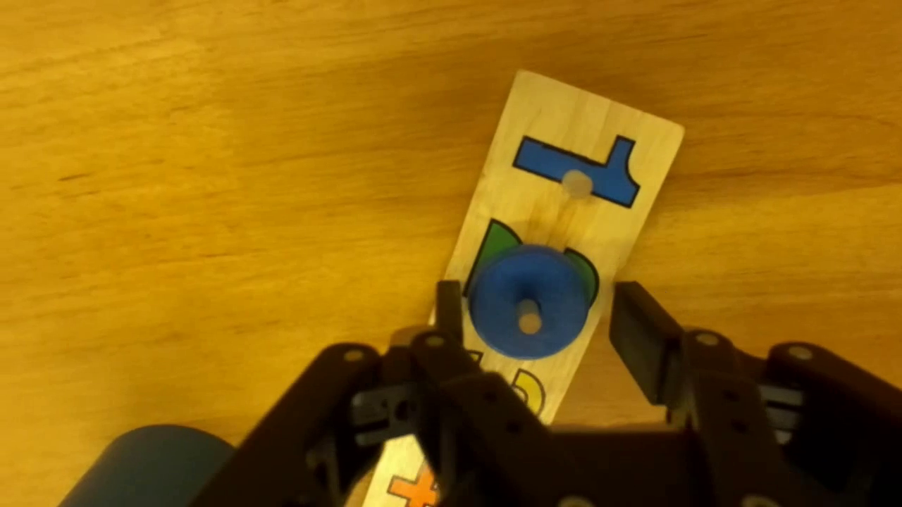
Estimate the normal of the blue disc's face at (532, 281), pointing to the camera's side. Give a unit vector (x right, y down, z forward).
[-0.08, 0.26, -0.96]
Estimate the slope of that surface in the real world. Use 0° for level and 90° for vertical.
2 degrees.
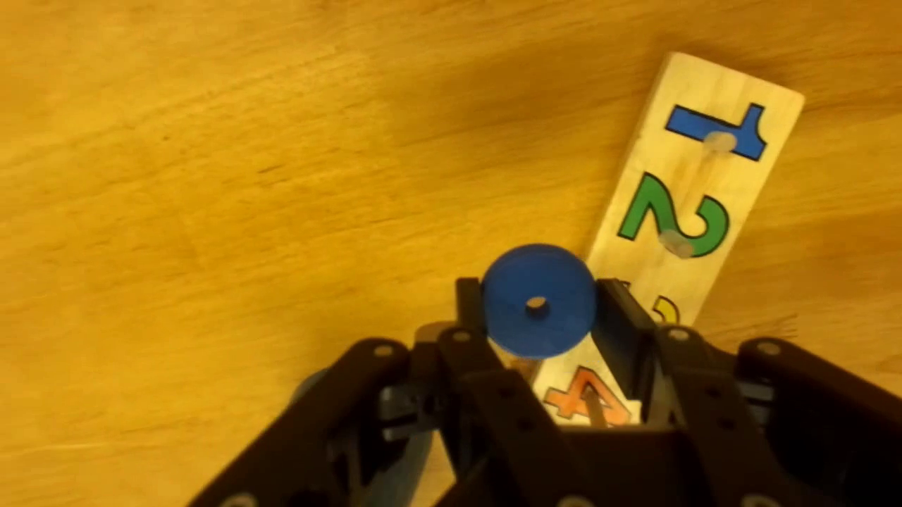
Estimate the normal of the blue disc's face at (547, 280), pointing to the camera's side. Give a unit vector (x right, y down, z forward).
[-0.01, -0.03, -1.00]
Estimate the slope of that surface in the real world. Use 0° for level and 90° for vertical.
20 degrees.
